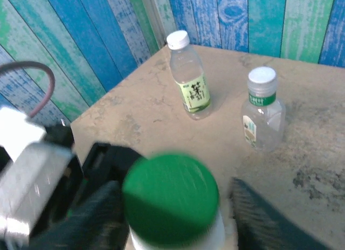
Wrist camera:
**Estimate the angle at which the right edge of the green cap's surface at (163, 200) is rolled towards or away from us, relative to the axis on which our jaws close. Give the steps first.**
Normal (right, down, forward): x=-0.04, y=-0.52, z=-0.86
Line between the fingertips: x=1.00, y=-0.01, z=-0.02
Result: 1 degree towards.

